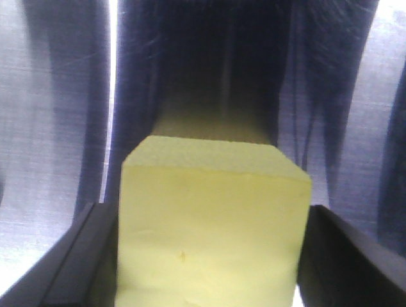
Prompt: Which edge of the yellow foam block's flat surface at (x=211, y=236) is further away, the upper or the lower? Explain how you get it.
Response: Normal (right, down, forward): [0.06, 0.23, -0.97]
Result: Lower

